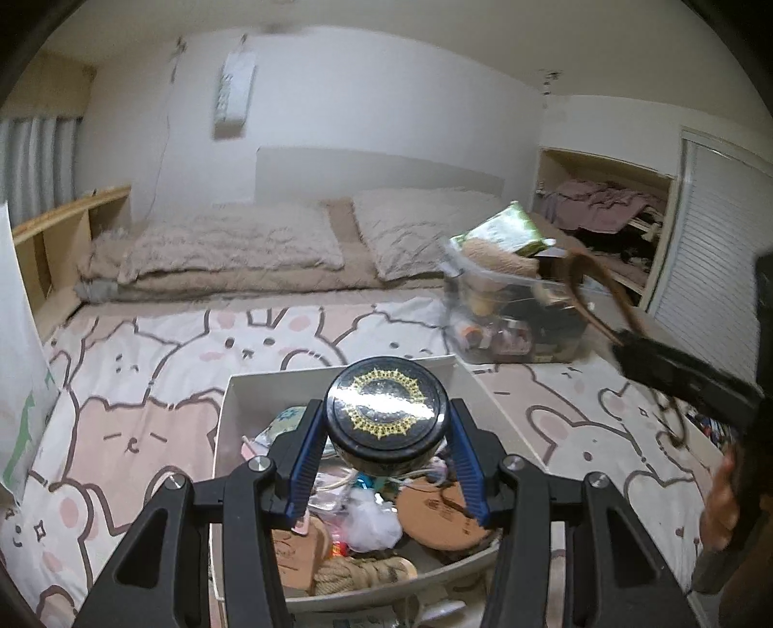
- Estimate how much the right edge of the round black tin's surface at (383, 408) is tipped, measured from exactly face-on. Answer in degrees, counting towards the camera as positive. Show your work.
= Normal (right, down, forward): (0.04, -0.76, -0.65)
Result: -2
